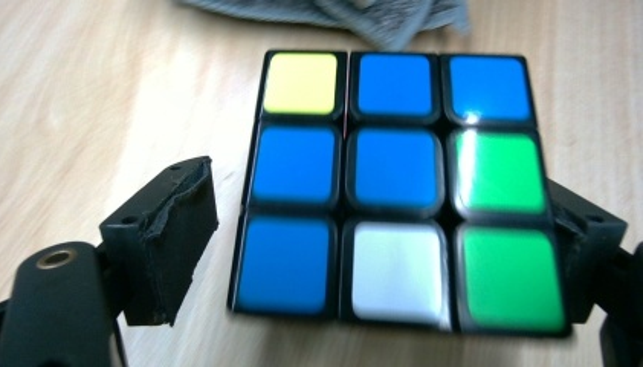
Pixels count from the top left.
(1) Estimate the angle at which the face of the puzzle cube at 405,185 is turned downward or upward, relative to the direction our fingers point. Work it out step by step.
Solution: Normal (right, down, forward): x=-0.06, y=-0.35, z=-0.94
Fingers: x=-0.01, y=-0.30, z=0.95
Result: Upward by 38 deg.
